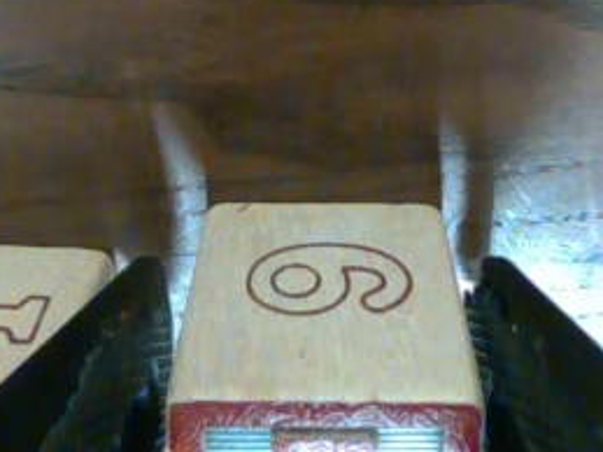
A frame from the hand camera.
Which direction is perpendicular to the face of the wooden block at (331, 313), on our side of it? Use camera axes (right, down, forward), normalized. [0.00, -0.80, -0.60]
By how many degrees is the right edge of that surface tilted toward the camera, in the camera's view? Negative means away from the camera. -1
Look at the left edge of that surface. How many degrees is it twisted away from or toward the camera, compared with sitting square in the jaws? 0°
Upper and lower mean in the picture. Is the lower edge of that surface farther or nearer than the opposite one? nearer
